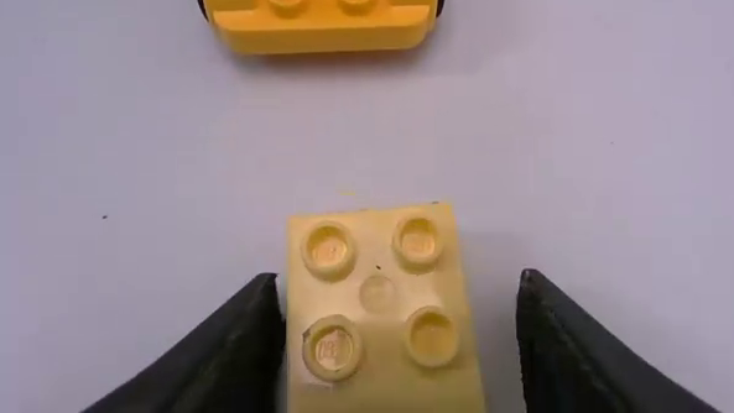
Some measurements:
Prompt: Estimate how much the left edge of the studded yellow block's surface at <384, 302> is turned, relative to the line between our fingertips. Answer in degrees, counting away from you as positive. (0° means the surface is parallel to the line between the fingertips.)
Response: -4

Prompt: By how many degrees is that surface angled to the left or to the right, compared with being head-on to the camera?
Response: right by 2°

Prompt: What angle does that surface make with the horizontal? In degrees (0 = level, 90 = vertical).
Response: 1°

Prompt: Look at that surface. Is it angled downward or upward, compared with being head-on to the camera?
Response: up

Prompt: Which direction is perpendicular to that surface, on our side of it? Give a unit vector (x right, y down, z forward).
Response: x=0.00, y=-0.34, z=-0.94

